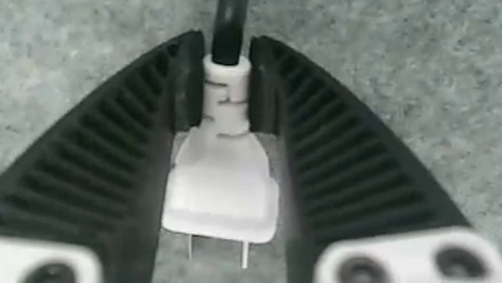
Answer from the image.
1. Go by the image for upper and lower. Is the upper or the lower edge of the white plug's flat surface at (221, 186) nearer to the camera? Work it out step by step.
Normal (right, down, forward): (0.06, 0.15, -0.99)
Result: The upper edge
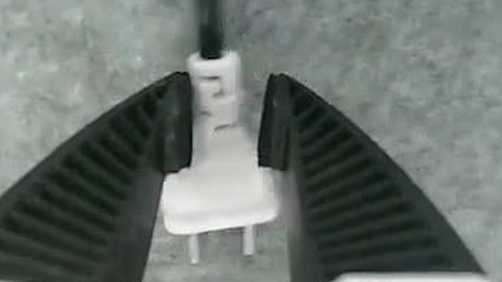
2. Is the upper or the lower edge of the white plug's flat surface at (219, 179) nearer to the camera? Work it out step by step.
Normal (right, down, forward): (0.13, 0.35, -0.93)
Result: The upper edge
